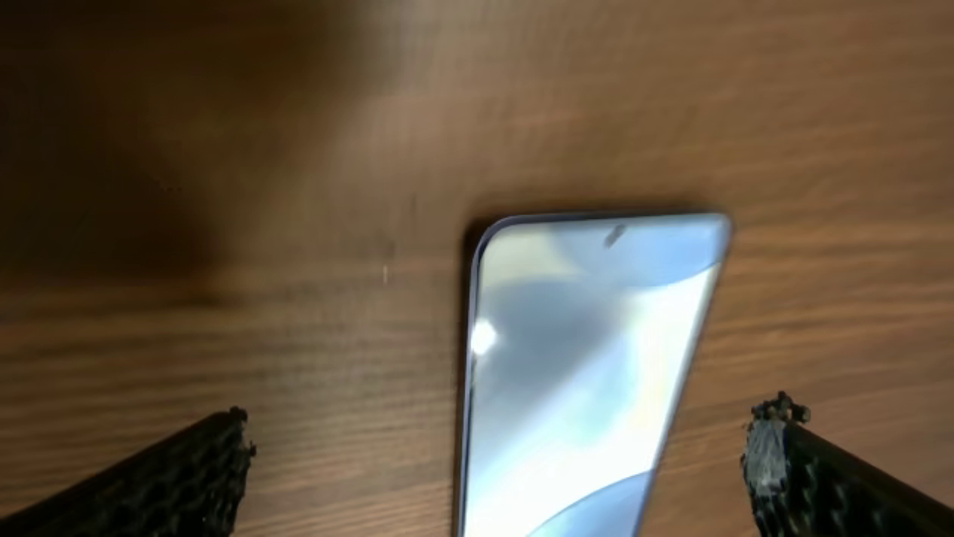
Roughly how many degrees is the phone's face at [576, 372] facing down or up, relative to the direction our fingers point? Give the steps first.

Normal (right, down, forward): x=0.26, y=0.45, z=-0.85
Fingers: x=0.01, y=-0.44, z=0.90
Result: Down by 2°

